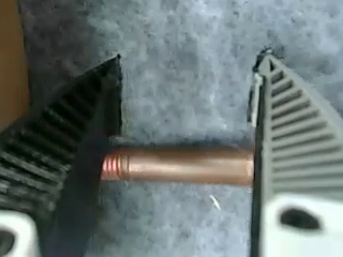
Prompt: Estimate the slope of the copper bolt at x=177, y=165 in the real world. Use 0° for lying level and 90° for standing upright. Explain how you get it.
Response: Ends: left x=103, y=162; right x=254, y=168
Axis, right to left (right, down, forward): x=-0.97, y=-0.01, z=0.24
Up: x=-0.22, y=0.48, z=-0.85
Result: 0°

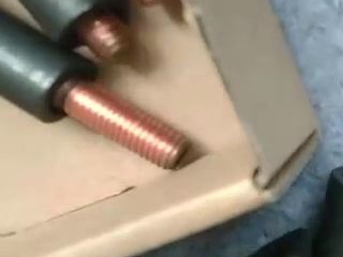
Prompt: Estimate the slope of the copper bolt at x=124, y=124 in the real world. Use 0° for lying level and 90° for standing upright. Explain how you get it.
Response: Ends: left x=60, y=87; right x=182, y=157
Axis, right to left (right, down, forward): x=-0.84, y=-0.52, z=0.19
Up: x=-0.42, y=0.20, z=-0.88
Result: 5°

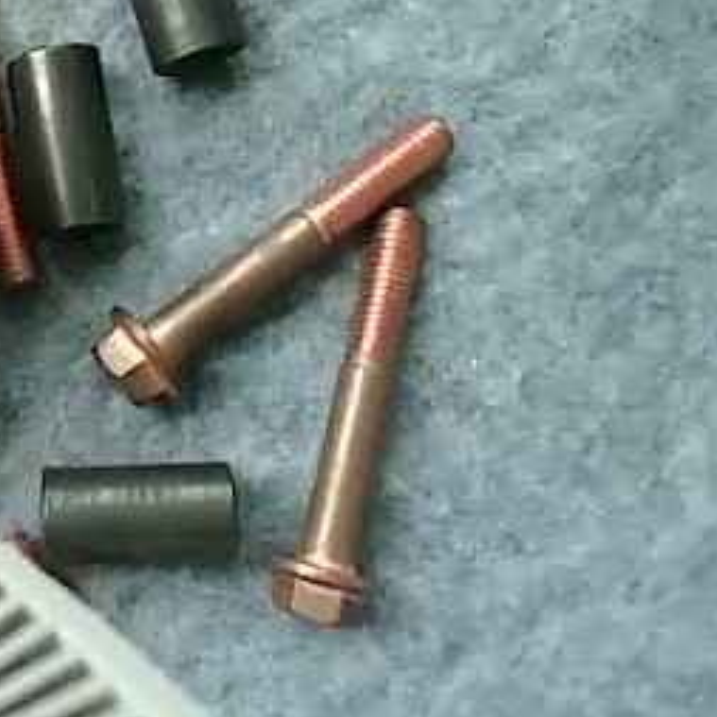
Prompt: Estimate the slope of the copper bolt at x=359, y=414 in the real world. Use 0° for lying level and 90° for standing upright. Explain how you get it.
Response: Ends: upper x=403, y=207; lower x=315, y=622
Axis, lower to upper (right, down, forward): x=0.21, y=-0.97, z=0.14
Up: x=0.19, y=-0.01, z=-0.98
Result: 5°

